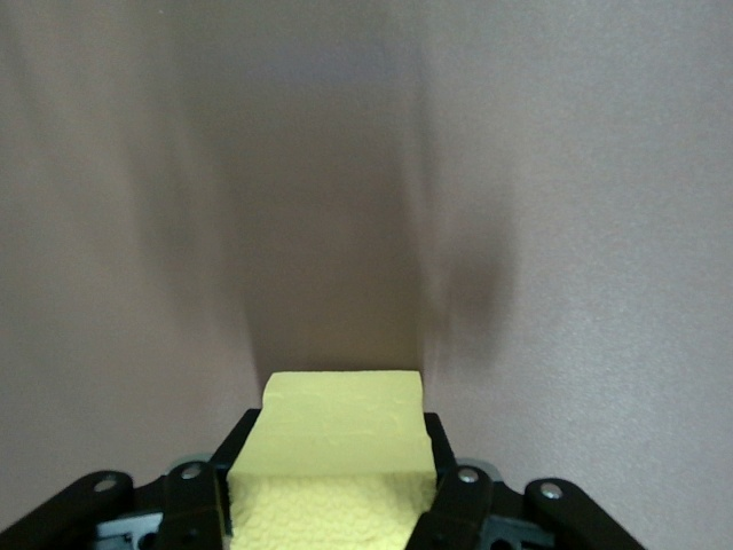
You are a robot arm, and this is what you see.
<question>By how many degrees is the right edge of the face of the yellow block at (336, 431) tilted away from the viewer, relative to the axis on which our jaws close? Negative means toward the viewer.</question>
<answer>0</answer>
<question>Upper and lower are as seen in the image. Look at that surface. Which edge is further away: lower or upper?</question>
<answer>The upper edge.</answer>
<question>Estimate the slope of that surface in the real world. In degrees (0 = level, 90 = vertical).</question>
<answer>90°.</answer>
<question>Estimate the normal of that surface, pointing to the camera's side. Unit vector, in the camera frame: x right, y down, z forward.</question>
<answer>x=-0.03, y=-0.98, z=-0.22</answer>
